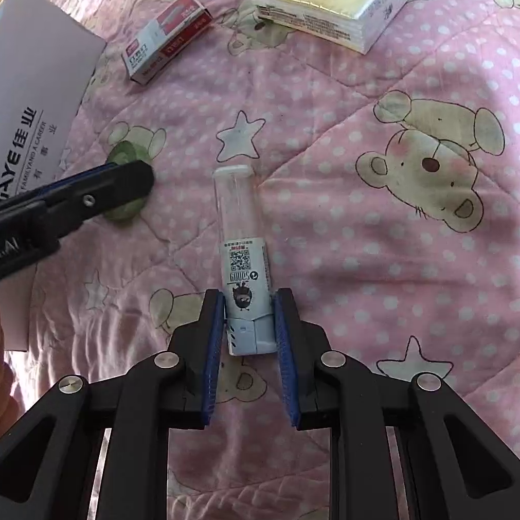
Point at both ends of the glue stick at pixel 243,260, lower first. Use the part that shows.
253,354 and 233,165
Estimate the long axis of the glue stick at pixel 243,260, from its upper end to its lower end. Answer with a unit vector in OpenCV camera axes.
(0.12, 0.96, -0.24)
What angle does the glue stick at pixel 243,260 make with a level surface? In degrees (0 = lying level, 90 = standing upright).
3 degrees.
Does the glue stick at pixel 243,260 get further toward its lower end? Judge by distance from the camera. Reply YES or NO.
NO
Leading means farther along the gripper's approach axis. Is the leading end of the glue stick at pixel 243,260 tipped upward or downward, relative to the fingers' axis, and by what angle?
53 degrees up.
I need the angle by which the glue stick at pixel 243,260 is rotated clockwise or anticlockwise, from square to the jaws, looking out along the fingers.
8 degrees anticlockwise.
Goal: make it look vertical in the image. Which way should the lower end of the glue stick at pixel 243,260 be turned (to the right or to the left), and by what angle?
Turn it 6 degrees left.
